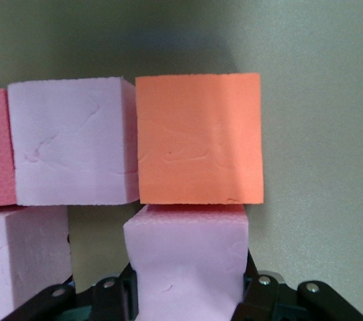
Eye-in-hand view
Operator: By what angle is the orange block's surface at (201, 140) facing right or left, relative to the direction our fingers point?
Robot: 5 degrees left.
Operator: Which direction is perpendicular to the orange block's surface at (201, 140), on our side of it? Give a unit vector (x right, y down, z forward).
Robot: (-0.19, 0.04, -0.98)
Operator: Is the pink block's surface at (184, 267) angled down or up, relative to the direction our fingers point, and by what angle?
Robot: 2 degrees down.
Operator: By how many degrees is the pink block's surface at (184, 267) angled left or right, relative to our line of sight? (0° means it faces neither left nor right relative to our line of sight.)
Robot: 7 degrees left.
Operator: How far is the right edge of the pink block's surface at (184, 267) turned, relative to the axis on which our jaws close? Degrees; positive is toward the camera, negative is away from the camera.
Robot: 1
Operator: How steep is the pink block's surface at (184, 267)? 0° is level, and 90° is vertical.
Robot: 8 degrees.
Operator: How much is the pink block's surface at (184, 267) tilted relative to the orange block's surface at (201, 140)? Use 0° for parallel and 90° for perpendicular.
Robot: 7 degrees.
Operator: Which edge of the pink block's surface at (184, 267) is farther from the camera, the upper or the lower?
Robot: The lower edge.
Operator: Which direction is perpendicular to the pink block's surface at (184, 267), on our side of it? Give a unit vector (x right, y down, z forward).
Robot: (-0.13, 0.14, -0.98)
